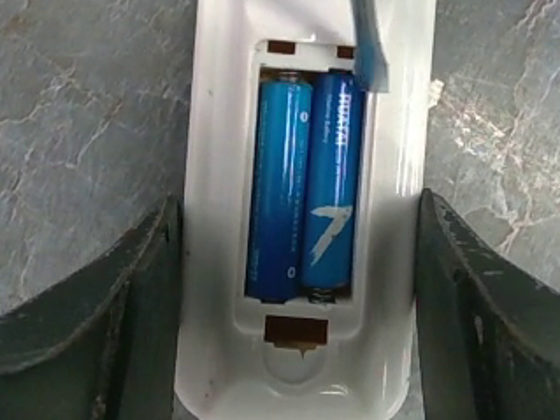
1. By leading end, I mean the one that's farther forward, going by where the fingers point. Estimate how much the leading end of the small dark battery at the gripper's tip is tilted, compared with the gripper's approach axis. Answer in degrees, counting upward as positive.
40
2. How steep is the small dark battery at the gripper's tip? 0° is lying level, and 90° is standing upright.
0°.
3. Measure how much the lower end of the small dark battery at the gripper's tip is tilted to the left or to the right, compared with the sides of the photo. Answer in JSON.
{"direction": "left", "degrees": 4}
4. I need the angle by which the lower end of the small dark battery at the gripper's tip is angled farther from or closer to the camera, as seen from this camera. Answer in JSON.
{"direction": "farther", "degrees": 5}
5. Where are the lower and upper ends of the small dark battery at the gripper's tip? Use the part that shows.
[270, 301] and [286, 72]
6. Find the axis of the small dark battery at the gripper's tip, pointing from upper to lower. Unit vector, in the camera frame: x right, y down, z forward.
[-0.07, 0.99, 0.11]
